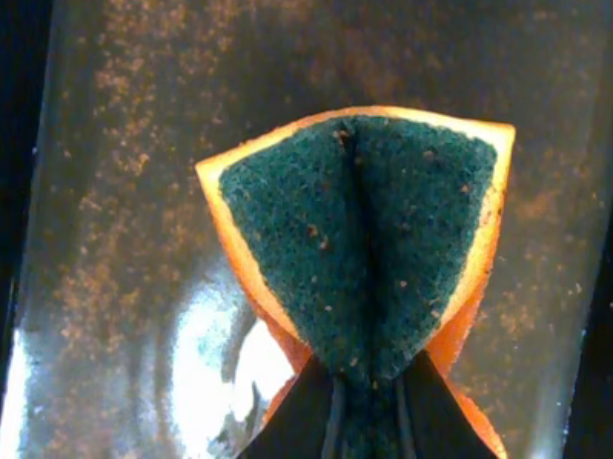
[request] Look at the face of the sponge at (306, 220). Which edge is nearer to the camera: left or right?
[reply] right
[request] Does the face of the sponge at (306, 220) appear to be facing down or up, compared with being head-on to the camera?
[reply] up
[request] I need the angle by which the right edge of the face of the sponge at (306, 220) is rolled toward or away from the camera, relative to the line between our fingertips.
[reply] 2° toward
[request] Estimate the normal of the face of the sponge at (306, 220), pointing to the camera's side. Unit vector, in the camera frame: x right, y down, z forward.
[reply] (-0.14, -0.22, -0.96)
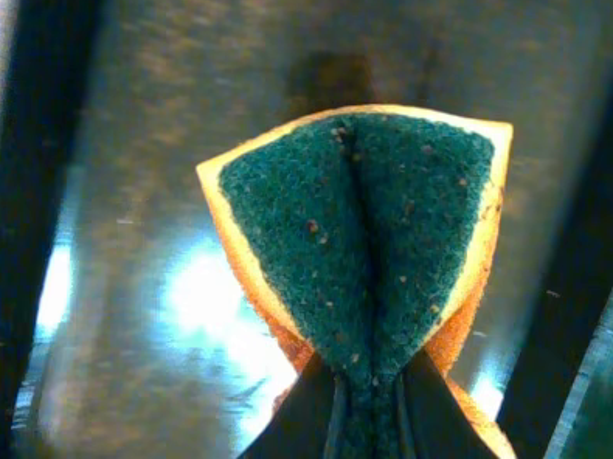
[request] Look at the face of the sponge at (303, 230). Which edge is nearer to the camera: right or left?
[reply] right
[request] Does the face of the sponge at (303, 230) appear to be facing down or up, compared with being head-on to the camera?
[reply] up
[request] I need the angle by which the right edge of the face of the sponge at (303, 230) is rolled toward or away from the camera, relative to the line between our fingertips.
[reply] 3° toward
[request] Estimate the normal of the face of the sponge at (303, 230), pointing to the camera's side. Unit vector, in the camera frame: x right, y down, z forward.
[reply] (-0.15, -0.35, -0.93)
